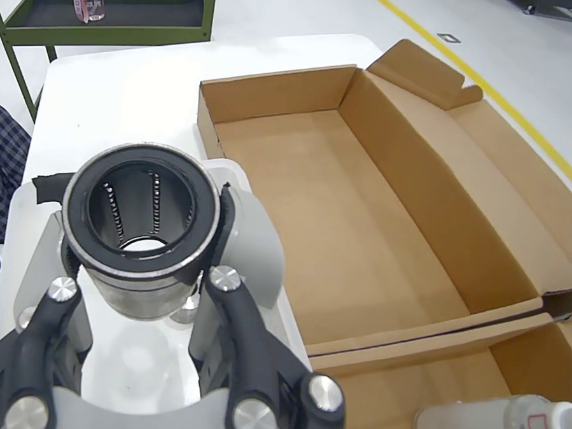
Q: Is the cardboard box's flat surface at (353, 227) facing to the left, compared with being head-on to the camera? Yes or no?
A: No.
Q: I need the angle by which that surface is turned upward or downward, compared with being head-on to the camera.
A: 34 deg up.
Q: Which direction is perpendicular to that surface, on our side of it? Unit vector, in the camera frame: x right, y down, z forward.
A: x=0.26, y=-0.55, z=-0.80
